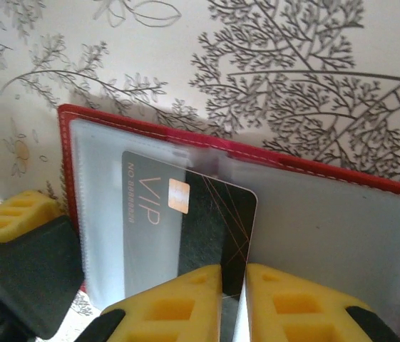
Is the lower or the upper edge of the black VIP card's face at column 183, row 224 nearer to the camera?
Upper.

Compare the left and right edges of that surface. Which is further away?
Left.

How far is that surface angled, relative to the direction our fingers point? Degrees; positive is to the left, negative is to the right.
29

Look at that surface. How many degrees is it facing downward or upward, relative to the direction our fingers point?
Up by 10 deg.

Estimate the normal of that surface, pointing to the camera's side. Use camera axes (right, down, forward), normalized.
x=-0.56, y=0.24, z=-0.79

